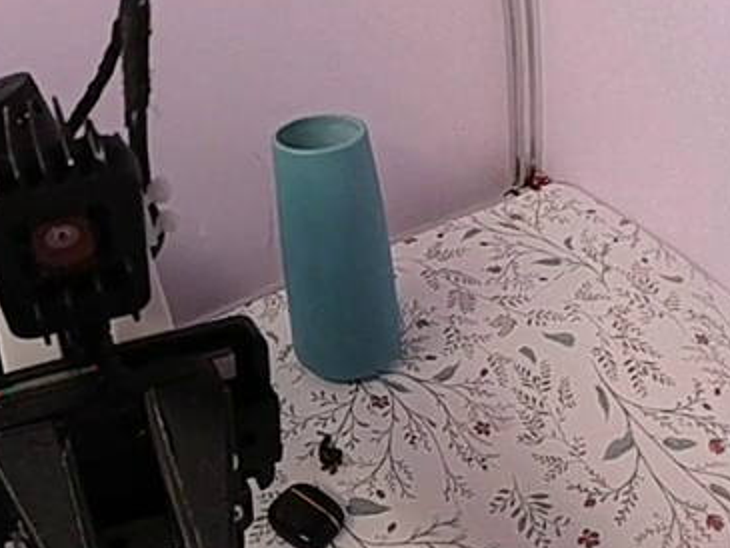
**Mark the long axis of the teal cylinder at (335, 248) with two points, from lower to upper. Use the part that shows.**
(351, 381) and (315, 115)

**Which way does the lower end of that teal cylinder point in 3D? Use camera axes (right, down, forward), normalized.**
x=0.08, y=0.84, z=0.53

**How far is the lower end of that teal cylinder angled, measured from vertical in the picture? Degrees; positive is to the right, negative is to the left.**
8

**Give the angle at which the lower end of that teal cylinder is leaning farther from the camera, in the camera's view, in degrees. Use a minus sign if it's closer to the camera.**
31

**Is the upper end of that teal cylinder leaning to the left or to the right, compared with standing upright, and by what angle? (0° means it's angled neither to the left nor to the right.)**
1 degree right

